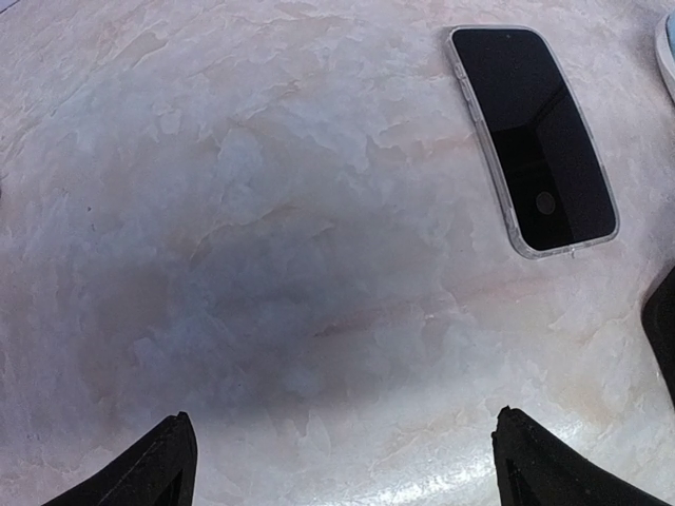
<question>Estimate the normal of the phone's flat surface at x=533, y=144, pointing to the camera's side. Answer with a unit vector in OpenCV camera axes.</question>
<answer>(-0.03, -0.17, -0.98)</answer>
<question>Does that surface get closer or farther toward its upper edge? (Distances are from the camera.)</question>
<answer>farther</answer>
